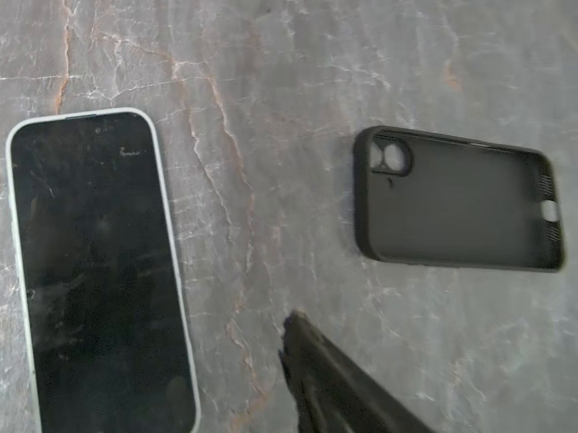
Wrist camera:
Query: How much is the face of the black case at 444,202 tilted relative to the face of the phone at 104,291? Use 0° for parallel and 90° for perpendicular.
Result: 3 deg
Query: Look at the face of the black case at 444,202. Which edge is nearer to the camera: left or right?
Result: the left edge
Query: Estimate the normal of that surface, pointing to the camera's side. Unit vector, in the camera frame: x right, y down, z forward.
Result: [0.61, -0.04, -0.79]
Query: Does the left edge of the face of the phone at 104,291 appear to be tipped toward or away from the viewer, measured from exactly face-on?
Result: toward the viewer
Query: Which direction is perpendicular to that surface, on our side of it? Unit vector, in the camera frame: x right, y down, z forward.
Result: [0.61, 0.01, -0.80]
